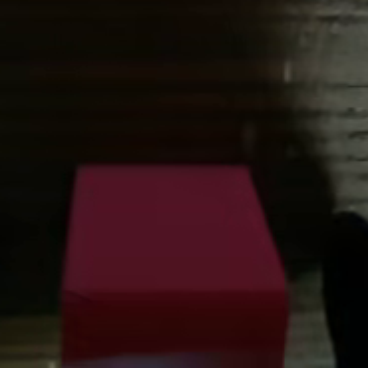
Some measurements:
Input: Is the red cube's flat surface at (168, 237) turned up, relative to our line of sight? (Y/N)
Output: Y
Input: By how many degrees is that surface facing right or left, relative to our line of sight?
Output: 4° right
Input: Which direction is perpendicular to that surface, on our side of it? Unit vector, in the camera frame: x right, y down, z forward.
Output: (0.05, -0.84, -0.55)
